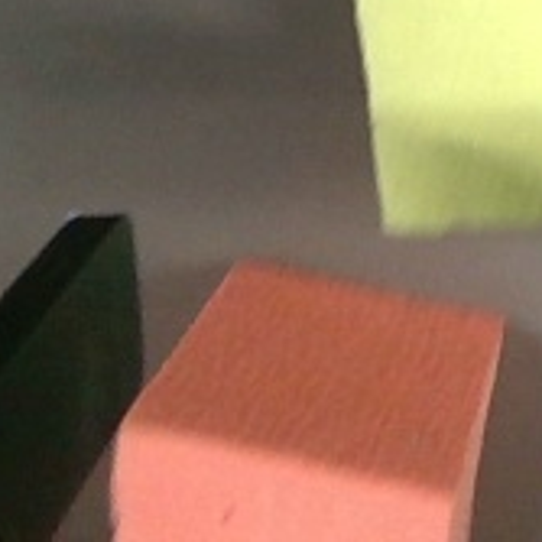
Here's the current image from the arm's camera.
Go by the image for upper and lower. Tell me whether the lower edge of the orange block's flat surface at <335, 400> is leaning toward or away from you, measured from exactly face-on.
toward
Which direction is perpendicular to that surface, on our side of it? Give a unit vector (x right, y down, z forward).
x=0.12, y=-0.86, z=-0.49
